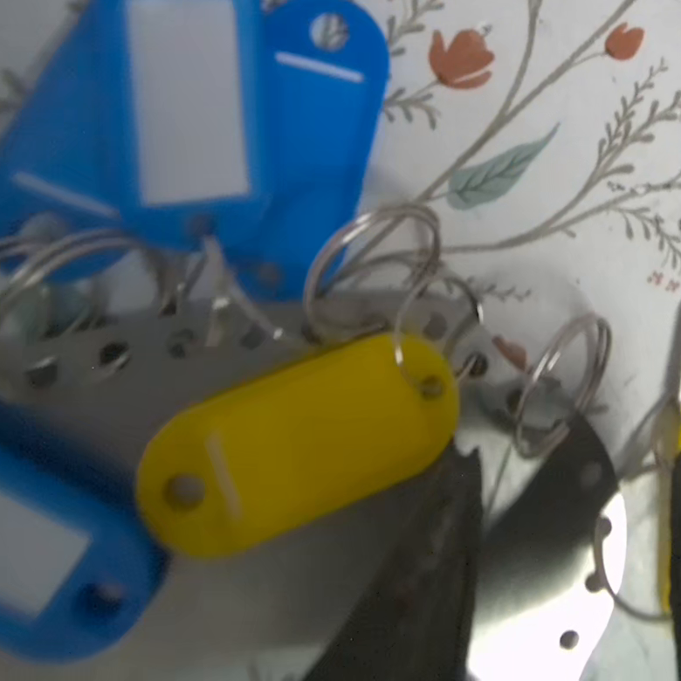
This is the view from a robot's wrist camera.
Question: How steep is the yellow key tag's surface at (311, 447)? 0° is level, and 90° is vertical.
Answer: 0 degrees.

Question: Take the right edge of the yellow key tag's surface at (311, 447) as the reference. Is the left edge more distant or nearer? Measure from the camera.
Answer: More distant.

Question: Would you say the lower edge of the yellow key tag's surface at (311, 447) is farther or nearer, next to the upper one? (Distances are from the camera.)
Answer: Farther.

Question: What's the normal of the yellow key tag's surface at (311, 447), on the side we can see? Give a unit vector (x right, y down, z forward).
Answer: (-0.15, 0.23, -0.96)

